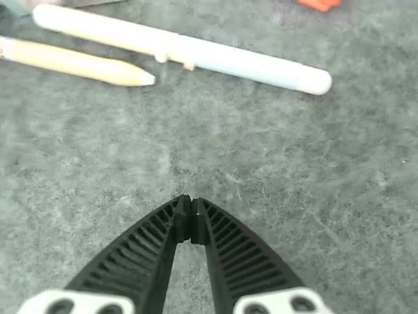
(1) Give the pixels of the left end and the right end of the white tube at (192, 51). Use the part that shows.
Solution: (33, 11) and (330, 86)
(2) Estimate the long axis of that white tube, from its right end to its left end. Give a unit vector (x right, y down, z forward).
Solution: x=-0.96, y=-0.27, z=0.10
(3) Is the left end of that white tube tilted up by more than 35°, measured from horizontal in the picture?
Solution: no
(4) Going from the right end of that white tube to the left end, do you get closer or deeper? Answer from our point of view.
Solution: deeper
